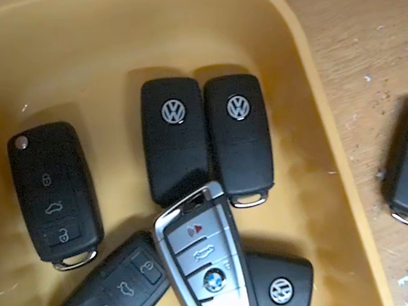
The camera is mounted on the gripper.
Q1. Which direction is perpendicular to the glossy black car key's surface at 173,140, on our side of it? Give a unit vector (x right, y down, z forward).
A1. x=0.06, y=-0.04, z=-1.00

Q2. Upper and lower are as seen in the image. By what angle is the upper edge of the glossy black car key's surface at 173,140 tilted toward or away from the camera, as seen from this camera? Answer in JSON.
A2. {"direction": "away", "degrees": 4}

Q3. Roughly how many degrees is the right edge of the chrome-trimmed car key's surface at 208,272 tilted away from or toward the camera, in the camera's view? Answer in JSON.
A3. {"direction": "none", "degrees": 0}

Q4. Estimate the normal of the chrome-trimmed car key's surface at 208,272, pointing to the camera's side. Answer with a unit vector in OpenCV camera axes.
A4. x=-0.01, y=-0.07, z=-1.00

